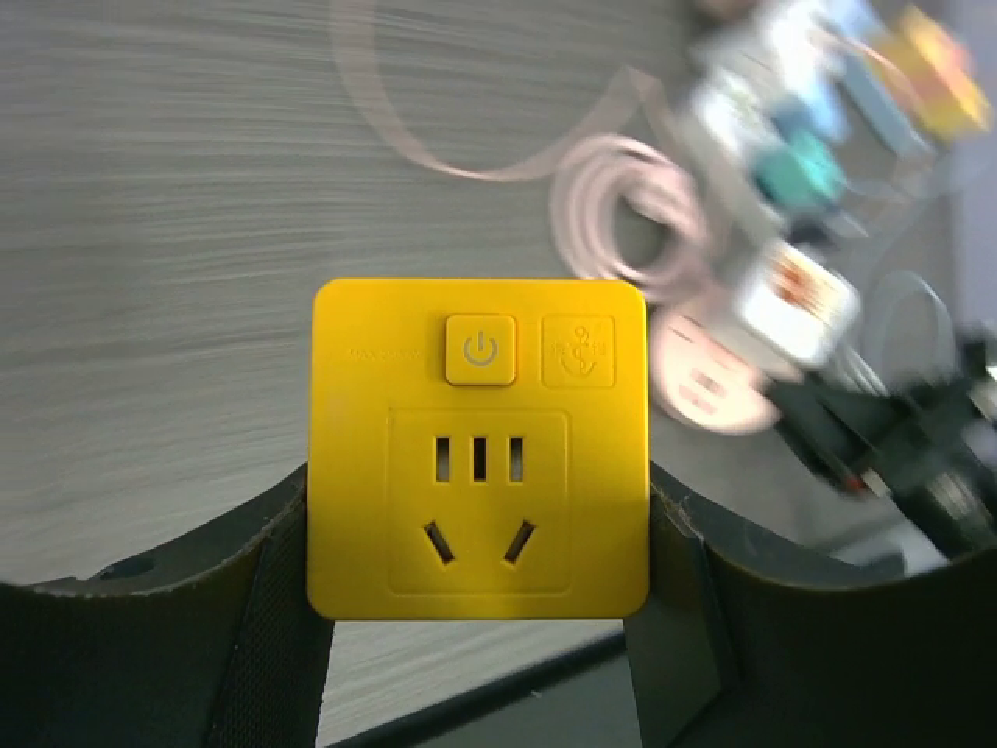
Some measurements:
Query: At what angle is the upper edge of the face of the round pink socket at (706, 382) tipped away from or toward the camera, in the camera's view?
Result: 2 degrees away from the camera
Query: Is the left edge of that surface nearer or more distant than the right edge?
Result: nearer
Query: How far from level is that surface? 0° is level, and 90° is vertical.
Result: 24 degrees
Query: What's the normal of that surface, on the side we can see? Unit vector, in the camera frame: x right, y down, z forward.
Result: [0.09, -0.05, -0.99]
